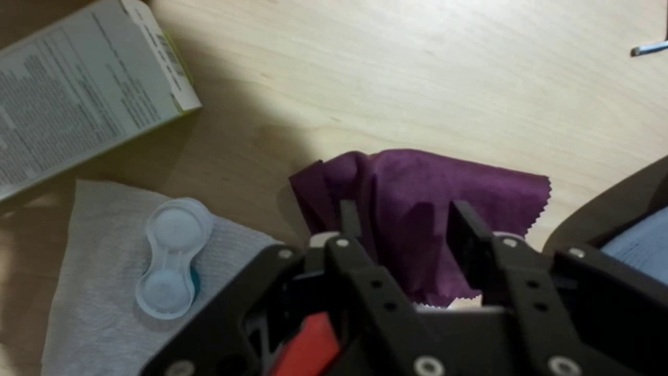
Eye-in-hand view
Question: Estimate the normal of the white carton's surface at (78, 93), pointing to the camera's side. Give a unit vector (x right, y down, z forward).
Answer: x=0.04, y=0.28, z=-0.96

